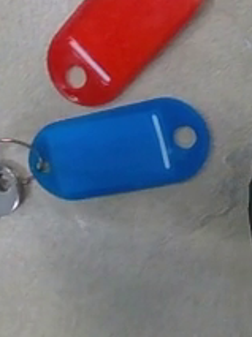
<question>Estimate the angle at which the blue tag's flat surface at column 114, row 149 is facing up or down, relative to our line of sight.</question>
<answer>down by 14°</answer>
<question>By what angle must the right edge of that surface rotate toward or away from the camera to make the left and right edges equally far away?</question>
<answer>turn it away from the camera by 15°</answer>
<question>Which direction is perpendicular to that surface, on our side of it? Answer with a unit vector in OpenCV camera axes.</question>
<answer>(-0.24, 0.26, -0.94)</answer>
